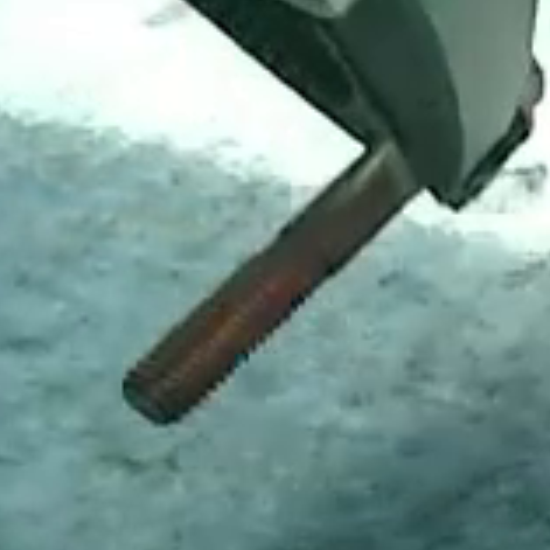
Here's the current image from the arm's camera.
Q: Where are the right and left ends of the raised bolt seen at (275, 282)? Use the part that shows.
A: (404, 159) and (138, 412)
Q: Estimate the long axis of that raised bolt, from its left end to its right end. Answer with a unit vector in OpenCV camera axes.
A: [0.69, -0.71, 0.17]
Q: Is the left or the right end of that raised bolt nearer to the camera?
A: The left end.
